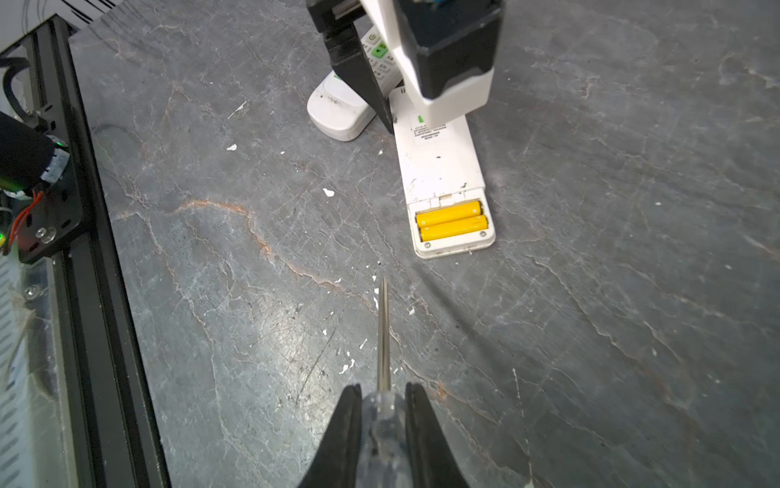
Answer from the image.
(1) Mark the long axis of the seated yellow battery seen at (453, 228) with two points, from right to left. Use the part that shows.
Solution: (487, 221) and (421, 235)
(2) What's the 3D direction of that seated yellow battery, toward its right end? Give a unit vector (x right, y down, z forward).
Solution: [0.98, -0.20, -0.10]
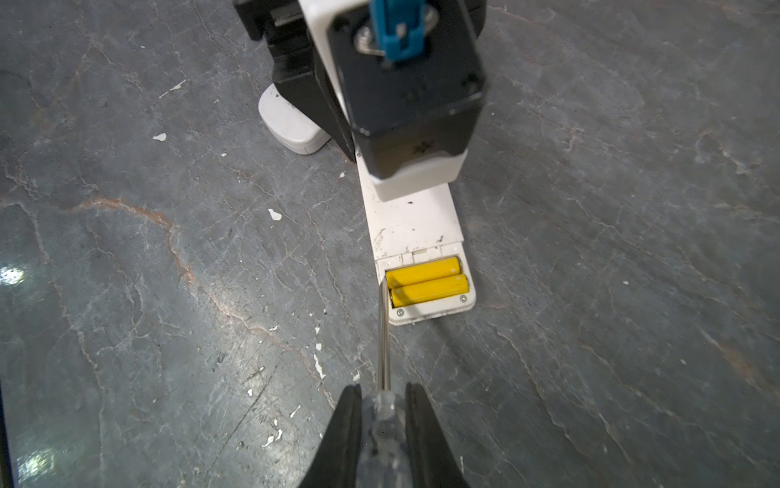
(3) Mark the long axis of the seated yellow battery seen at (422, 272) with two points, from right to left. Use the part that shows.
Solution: (459, 264) and (386, 280)
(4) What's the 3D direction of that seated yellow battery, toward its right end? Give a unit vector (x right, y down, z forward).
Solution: [0.98, -0.20, 0.01]
